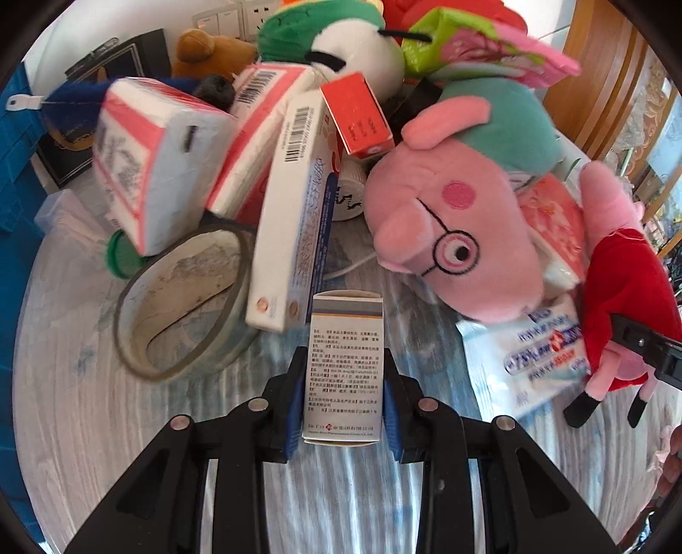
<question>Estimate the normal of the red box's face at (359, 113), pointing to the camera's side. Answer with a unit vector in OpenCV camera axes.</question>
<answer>x=-0.20, y=0.20, z=-0.96</answer>
